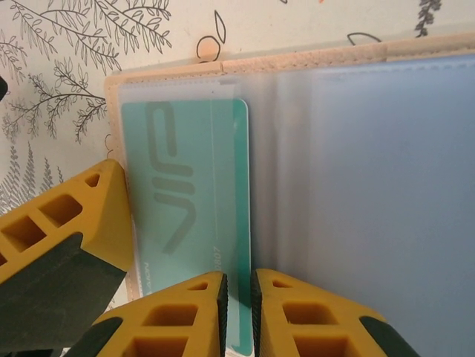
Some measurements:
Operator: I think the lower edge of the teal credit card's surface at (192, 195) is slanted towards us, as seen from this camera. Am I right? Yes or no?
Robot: No
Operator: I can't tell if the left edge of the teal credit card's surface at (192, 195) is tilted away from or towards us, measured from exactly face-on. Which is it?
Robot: Away from us
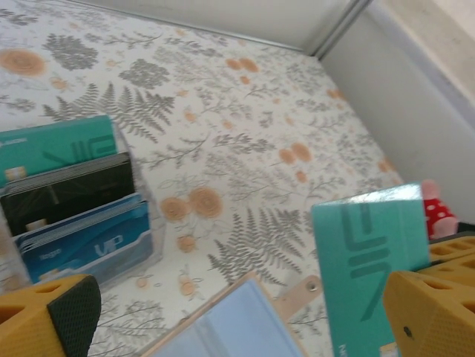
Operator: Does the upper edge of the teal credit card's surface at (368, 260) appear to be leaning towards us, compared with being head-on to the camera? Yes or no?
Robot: Yes
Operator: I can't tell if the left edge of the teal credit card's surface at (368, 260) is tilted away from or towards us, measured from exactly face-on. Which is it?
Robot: Towards us
